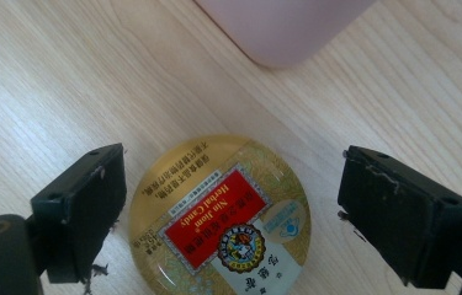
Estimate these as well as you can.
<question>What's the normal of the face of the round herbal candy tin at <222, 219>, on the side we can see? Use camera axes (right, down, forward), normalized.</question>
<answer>(0.15, -0.12, -0.98)</answer>
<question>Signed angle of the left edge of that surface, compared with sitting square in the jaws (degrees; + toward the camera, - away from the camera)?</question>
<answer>3</answer>
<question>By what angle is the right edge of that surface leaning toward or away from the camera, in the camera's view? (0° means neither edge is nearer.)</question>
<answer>7 degrees away from the camera.</answer>
